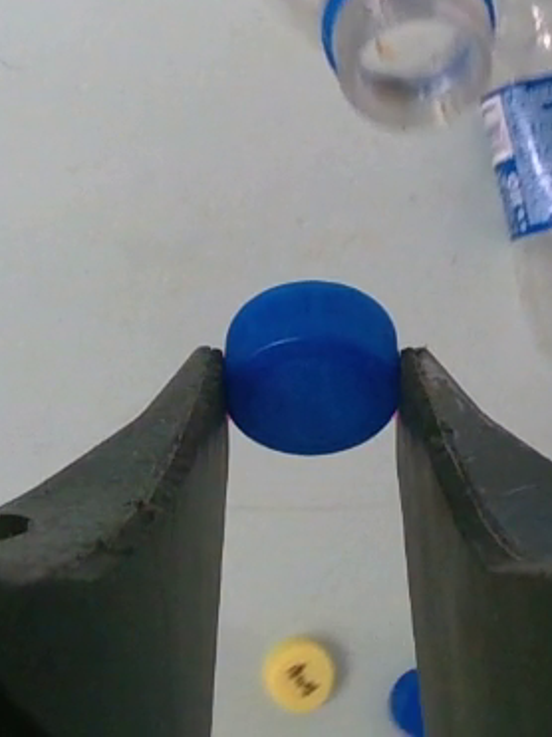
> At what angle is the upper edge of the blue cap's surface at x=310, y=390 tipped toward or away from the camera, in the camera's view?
Toward by 33 deg.
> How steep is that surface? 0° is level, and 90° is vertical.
37 deg.
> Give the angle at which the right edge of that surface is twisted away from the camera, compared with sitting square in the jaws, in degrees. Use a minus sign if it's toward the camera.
2
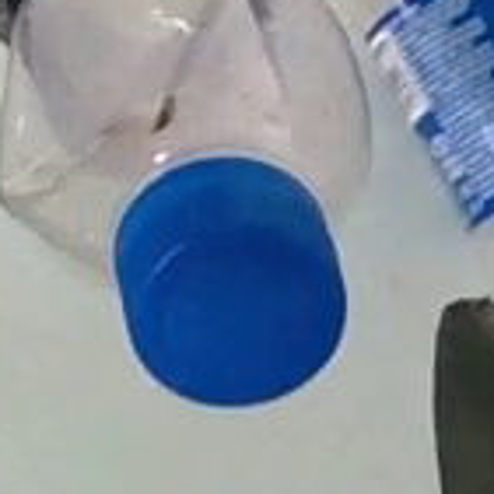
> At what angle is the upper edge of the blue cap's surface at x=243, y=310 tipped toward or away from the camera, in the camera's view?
Toward by 25 deg.
